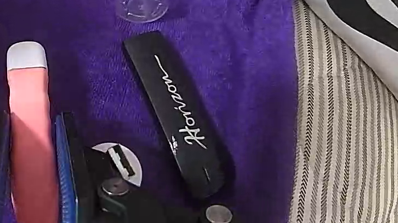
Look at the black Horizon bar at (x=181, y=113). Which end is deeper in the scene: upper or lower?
the upper end
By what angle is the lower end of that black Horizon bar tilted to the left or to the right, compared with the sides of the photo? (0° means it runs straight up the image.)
24° to the right
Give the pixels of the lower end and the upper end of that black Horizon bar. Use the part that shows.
(x=215, y=197) and (x=141, y=31)
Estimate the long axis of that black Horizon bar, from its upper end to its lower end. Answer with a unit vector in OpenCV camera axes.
(0.44, 0.87, -0.20)
